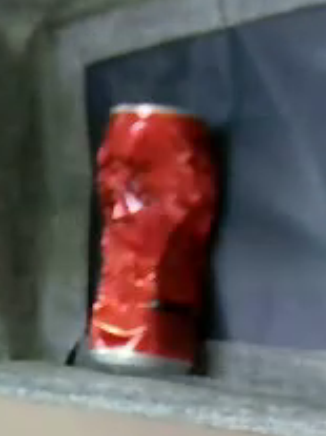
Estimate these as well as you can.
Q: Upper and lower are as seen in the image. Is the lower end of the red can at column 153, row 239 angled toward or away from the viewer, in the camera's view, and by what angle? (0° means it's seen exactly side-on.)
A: 5° toward the viewer.
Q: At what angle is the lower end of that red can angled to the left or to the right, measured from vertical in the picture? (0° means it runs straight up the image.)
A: 3° to the left.
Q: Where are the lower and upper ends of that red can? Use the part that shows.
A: column 143, row 372 and column 156, row 106
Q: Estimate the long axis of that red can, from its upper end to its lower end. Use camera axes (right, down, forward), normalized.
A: [-0.07, 0.99, -0.11]
